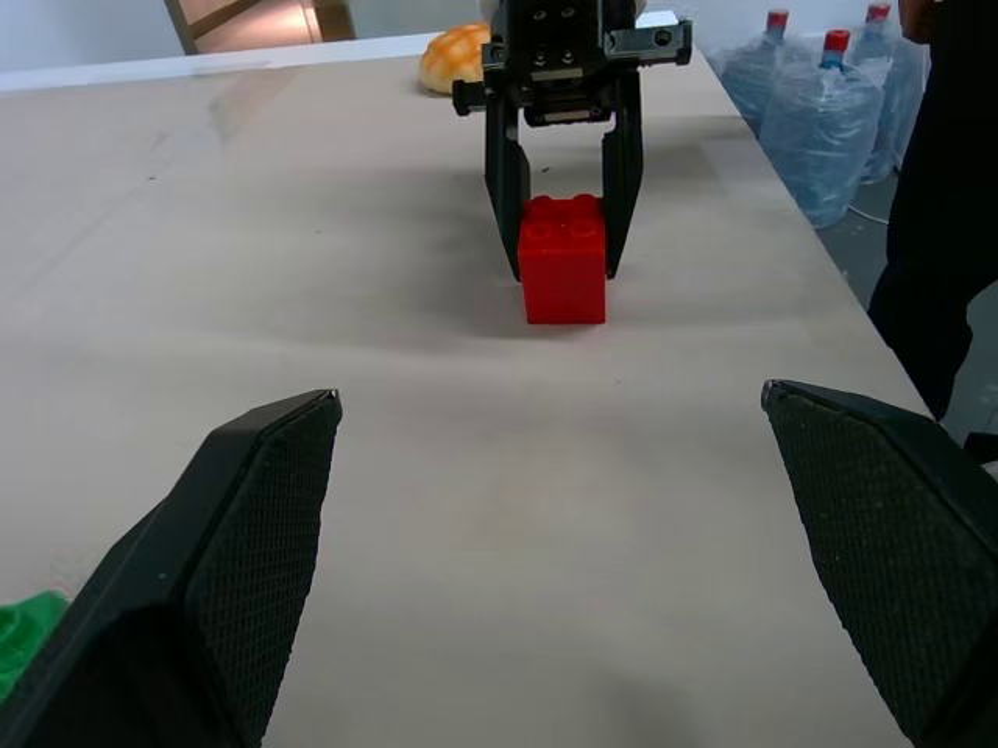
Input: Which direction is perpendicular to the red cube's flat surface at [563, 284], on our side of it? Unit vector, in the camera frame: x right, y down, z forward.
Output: [-0.10, 0.70, -0.71]
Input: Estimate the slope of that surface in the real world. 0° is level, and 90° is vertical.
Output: 88 deg
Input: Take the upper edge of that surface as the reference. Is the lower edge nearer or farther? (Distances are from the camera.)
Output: Farther
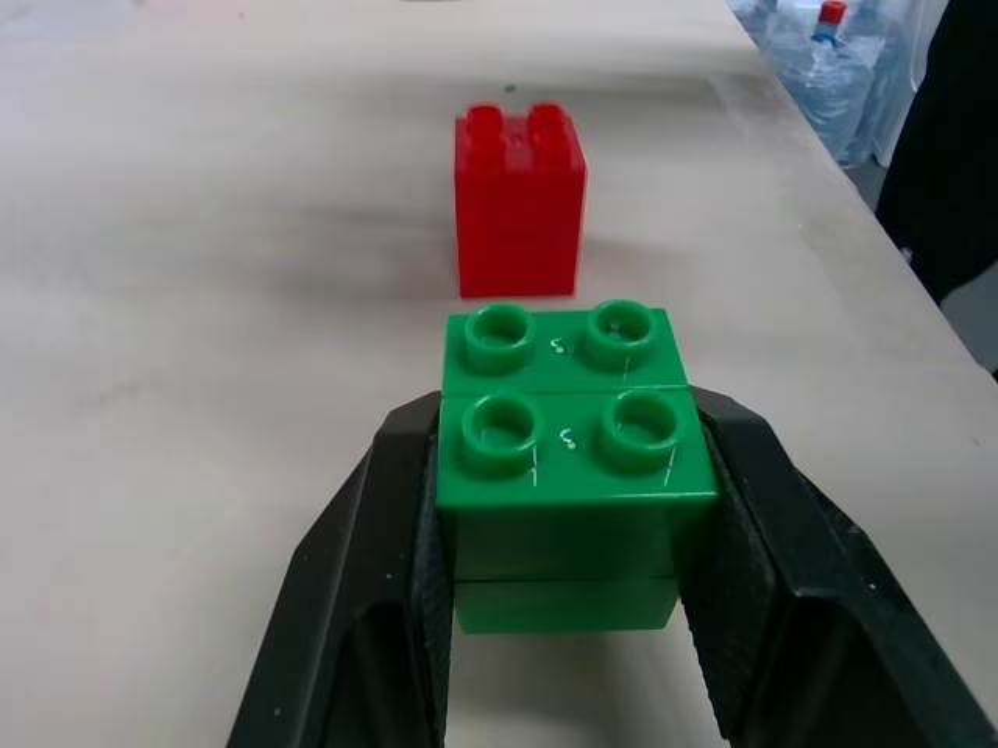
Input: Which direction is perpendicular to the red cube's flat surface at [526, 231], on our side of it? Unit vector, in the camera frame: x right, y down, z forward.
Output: [0.05, 0.65, -0.76]
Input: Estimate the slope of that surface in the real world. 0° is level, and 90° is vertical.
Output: 85 deg
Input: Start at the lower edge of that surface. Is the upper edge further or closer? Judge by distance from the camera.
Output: Closer
